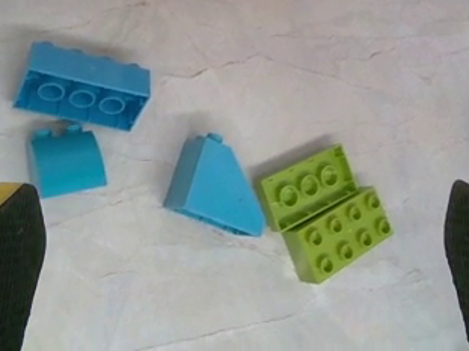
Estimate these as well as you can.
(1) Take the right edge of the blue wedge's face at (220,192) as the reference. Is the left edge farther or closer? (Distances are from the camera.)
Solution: closer
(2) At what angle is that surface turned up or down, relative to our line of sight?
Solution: up by 1 degree
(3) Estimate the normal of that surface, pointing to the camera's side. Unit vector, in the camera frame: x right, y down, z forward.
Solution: (0.43, -0.04, -0.90)
